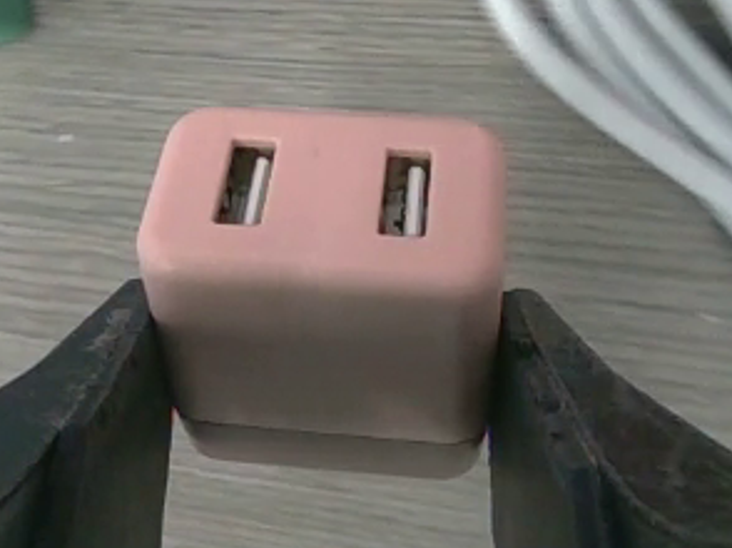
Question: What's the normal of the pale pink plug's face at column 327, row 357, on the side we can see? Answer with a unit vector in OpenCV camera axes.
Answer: (-0.09, 0.77, -0.64)

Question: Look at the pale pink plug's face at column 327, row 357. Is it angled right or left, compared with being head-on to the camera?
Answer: left

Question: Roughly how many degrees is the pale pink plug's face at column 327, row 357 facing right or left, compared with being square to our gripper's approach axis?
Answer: 6 degrees left

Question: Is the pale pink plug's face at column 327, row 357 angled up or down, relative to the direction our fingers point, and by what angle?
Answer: 4 degrees up

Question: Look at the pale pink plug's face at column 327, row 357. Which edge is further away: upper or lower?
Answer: the lower edge

